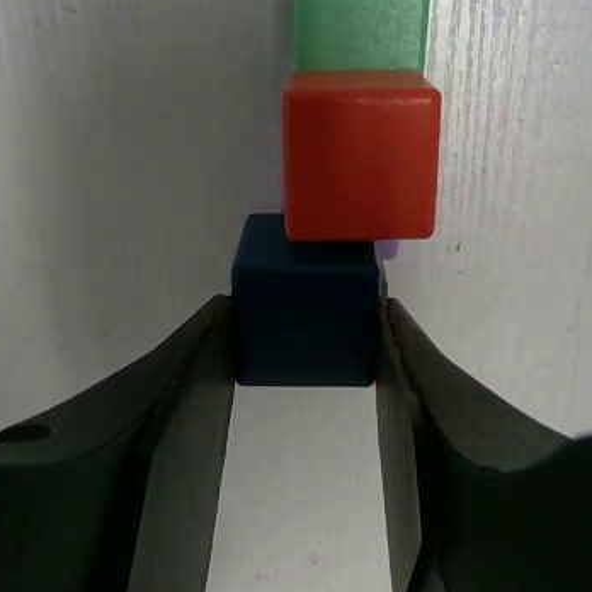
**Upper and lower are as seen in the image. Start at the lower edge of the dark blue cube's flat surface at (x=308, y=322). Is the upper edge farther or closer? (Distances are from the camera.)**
Closer

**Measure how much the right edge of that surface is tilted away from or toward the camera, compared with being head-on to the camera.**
0°

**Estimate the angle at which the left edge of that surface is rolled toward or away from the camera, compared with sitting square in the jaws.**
Toward by 2°

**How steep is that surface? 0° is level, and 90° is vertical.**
2°

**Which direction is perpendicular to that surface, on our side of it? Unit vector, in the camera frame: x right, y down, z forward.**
[-0.03, 0.41, -0.91]

